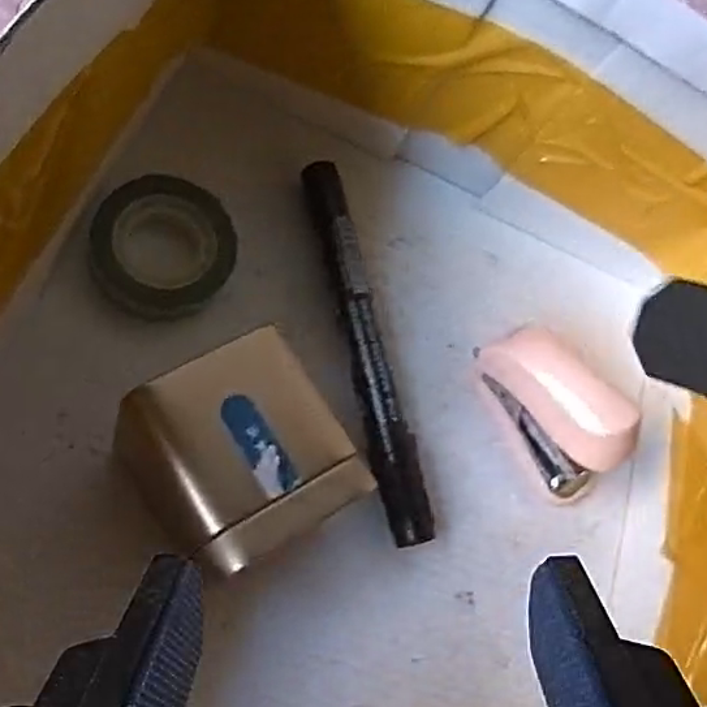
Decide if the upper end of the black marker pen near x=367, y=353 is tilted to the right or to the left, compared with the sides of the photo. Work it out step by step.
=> Ends: upper x=319, y=161; lower x=415, y=545
Result: To the left
